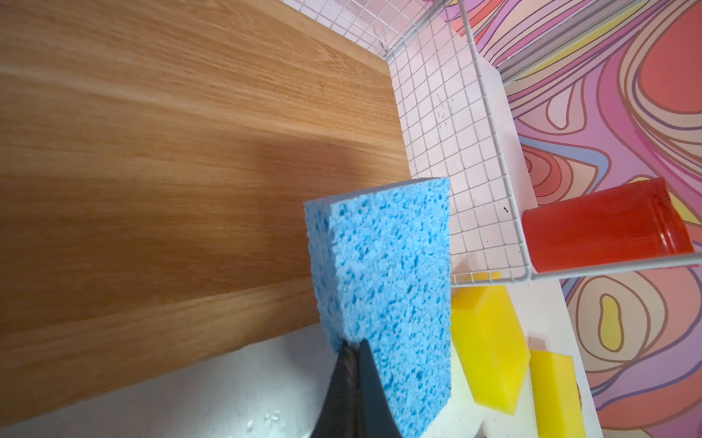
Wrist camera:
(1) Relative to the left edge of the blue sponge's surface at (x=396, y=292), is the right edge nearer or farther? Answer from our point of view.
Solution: farther
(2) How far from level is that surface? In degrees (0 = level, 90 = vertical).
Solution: 18°
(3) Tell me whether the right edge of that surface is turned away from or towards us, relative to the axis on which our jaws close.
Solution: away from us
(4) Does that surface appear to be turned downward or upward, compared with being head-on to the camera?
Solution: downward
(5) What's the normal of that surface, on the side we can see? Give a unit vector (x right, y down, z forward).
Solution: [0.61, 0.10, -0.78]
